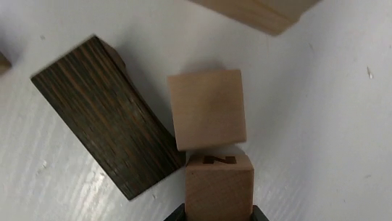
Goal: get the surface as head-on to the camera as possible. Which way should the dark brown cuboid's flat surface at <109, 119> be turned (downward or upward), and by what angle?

Turn it up by 4°.

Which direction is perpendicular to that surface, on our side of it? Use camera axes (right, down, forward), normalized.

x=0.02, y=0.03, z=-1.00

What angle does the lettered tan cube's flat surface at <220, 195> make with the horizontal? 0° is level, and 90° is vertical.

5°.

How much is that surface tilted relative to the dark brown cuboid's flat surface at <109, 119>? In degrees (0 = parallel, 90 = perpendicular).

4°.

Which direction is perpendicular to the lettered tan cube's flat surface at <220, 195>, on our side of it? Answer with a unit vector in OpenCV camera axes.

x=-0.05, y=0.04, z=-1.00

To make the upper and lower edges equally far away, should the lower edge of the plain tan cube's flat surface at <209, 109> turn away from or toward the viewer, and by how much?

Turn it toward the viewer by 2°.

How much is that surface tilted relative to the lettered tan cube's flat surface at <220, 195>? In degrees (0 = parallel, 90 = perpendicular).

4°.

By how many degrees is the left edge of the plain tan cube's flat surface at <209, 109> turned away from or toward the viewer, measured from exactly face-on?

Toward by 4°.

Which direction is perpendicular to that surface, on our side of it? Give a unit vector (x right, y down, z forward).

x=0.03, y=0.04, z=-1.00

